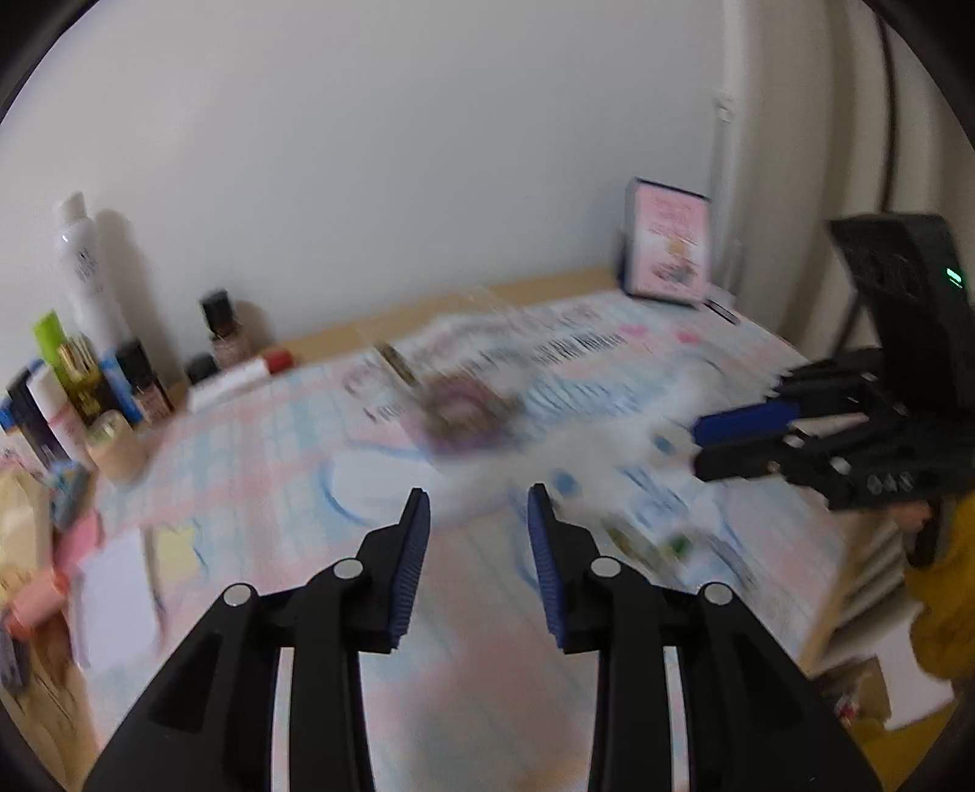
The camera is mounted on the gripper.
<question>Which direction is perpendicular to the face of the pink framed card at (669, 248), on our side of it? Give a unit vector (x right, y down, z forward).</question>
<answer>[-0.11, 0.20, -0.97]</answer>
